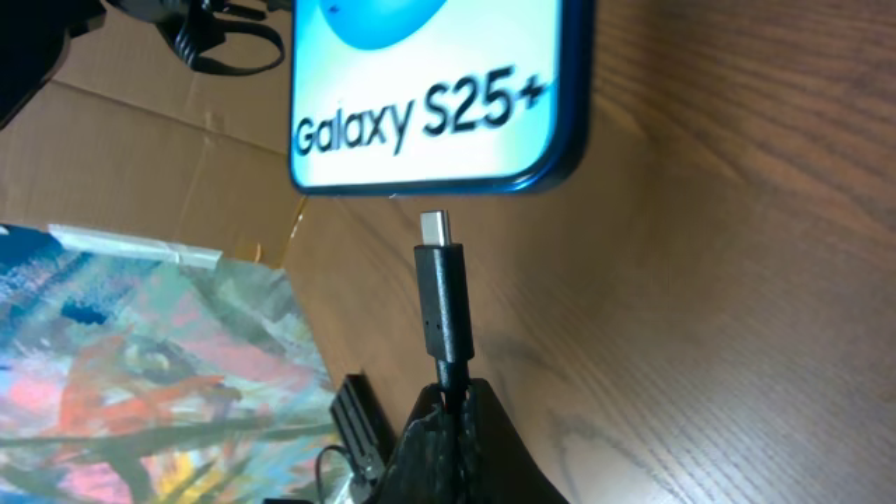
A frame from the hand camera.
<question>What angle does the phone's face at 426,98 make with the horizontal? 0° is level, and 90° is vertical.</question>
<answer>13 degrees.</answer>
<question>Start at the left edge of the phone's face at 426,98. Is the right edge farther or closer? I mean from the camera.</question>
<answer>Closer.</answer>
